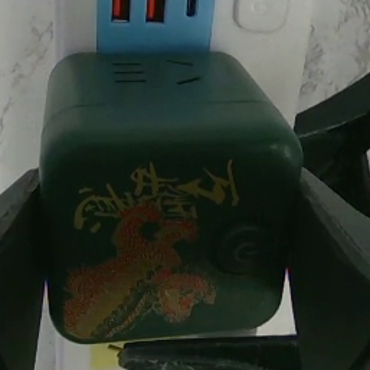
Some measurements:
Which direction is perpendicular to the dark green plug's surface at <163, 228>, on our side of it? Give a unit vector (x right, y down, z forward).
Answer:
x=0.17, y=0.45, z=-0.88
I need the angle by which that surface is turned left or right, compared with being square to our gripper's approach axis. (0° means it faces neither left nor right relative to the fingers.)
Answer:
Right by 11°.
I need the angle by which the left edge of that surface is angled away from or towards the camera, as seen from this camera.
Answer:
Towards the camera by 9°.
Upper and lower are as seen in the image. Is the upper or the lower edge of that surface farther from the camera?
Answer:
The lower edge.
